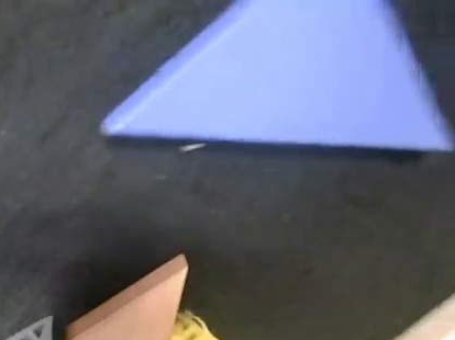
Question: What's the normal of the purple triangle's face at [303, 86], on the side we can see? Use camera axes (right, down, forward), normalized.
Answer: (0.21, 0.42, -0.89)

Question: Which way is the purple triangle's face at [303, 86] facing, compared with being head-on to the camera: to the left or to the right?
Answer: right

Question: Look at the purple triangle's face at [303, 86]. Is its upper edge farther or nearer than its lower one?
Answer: nearer

